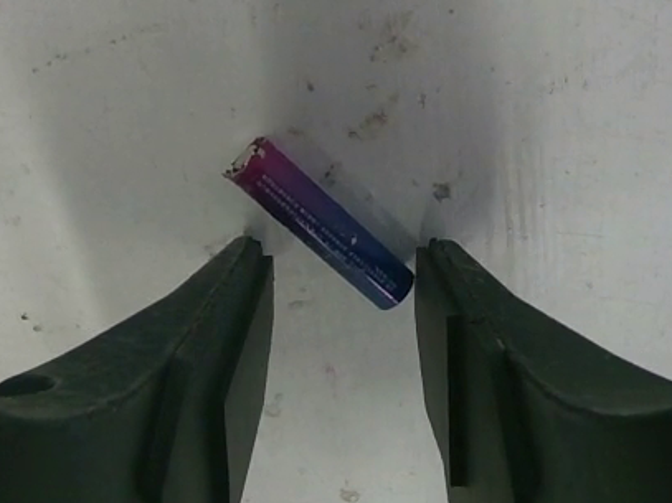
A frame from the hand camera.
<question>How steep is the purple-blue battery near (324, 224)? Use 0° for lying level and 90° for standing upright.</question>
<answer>0°</answer>
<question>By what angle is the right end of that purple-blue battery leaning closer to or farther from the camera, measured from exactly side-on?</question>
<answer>22° farther from the camera</answer>
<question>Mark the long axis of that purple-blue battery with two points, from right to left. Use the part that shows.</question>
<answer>(404, 297) and (243, 152)</answer>
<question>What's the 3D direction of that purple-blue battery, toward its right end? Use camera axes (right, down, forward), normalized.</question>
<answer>[0.69, 0.61, 0.40]</answer>
